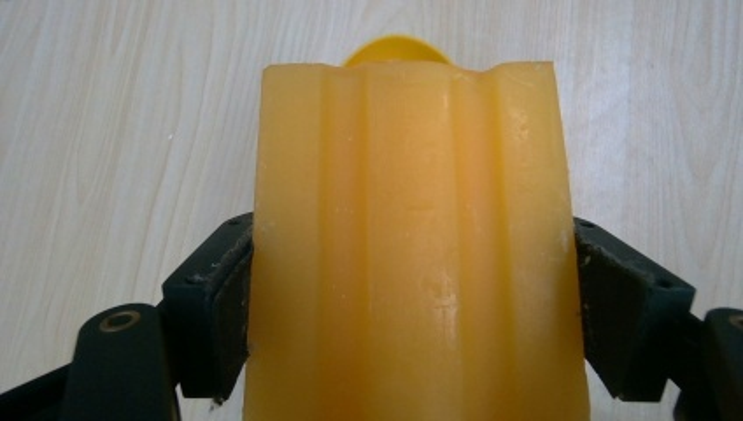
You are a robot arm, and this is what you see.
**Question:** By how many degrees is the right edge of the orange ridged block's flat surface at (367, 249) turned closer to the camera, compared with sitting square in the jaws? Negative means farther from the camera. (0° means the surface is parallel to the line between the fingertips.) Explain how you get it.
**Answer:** Normal (right, down, forward): (-0.15, -0.15, -0.98)
Line between the fingertips: (1.00, 0.00, 0.00)
Result: 8

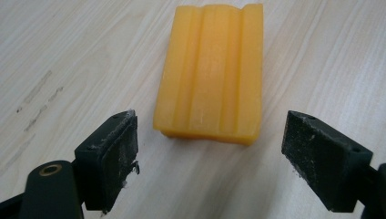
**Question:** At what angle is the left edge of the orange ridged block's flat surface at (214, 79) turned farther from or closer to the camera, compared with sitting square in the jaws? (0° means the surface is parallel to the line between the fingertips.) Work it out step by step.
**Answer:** Normal (right, down, forward): (-0.14, -0.33, -0.93)
Line between the fingertips: (1.00, 0.00, 0.00)
Result: 8° farther

